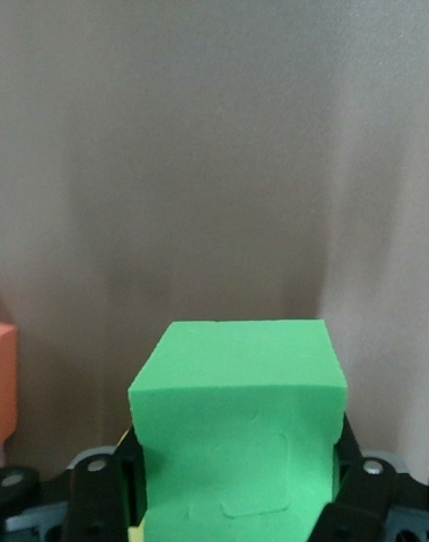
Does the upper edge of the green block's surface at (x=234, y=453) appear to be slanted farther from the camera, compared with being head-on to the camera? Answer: No
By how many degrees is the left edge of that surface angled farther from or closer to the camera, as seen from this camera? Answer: 4° farther
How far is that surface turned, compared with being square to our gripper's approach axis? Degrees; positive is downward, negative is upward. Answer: 4
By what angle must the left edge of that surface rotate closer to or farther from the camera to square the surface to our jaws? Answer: Turn it 1° farther from the camera
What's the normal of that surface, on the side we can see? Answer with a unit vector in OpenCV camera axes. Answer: [-0.11, 0.15, -0.98]
